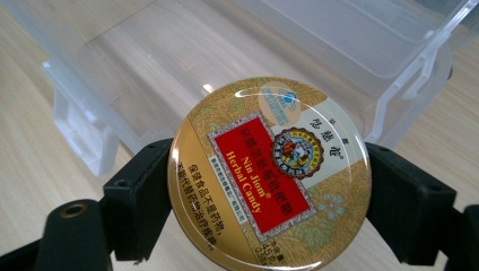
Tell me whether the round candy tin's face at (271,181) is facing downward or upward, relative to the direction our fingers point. up
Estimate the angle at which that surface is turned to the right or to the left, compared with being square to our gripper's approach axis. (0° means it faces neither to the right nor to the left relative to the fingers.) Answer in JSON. {"direction": "left", "degrees": 2}
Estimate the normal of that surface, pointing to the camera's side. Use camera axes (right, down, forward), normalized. [-0.02, -0.28, -0.96]
